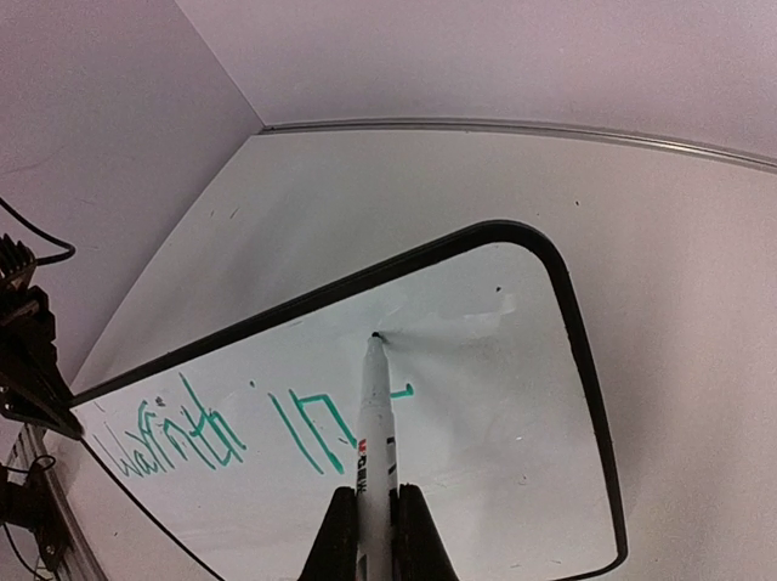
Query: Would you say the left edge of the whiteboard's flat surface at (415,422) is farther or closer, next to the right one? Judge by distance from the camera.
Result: farther
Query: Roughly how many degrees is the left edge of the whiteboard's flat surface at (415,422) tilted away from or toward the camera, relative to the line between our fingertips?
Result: away by 12°
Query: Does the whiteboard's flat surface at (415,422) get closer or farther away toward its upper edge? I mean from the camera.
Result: closer
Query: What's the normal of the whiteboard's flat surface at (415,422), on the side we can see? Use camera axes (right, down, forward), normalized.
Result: [-0.18, 0.40, -0.90]
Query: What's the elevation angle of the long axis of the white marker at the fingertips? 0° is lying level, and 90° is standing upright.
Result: 23°
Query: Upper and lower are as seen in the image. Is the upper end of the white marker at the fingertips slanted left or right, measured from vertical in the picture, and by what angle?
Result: 0°
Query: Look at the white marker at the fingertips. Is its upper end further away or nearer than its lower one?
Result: further away
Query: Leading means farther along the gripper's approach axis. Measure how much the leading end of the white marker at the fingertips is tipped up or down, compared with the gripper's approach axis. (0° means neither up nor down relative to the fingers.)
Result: up by 2°
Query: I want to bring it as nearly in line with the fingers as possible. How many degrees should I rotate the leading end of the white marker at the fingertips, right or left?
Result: 0°
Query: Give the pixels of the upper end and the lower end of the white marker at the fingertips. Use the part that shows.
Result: (377,333) and (375,580)
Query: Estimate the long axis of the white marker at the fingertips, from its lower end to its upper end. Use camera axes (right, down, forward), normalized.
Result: [-0.02, -0.48, 0.88]
